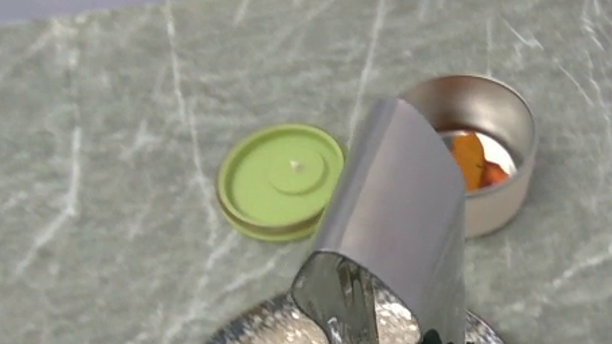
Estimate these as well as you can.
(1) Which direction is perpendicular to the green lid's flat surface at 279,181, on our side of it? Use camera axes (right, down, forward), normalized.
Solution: (-0.27, -0.60, -0.75)
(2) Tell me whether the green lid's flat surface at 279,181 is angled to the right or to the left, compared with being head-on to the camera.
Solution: Left
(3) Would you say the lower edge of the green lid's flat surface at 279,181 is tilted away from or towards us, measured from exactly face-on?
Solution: Towards
